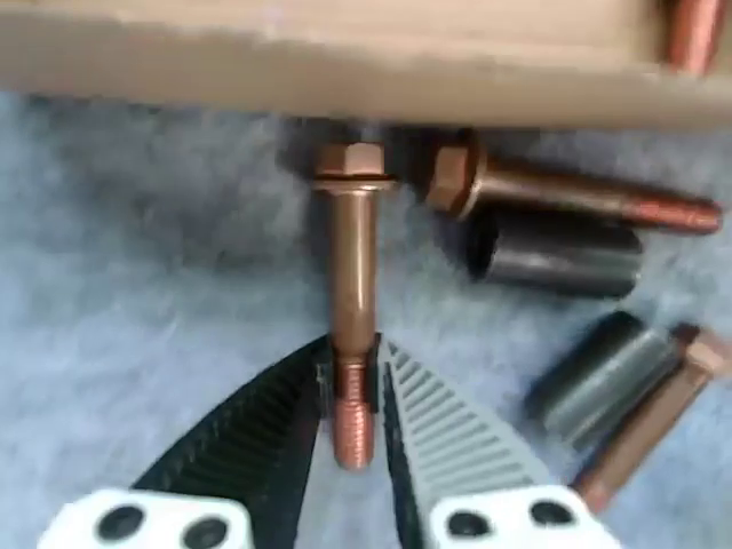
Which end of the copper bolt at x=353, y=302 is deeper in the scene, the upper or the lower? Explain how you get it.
Ends: upper x=355, y=143; lower x=352, y=468
Axis, lower to upper (right, down, forward): (0.01, -0.96, -0.26)
Result: the lower end
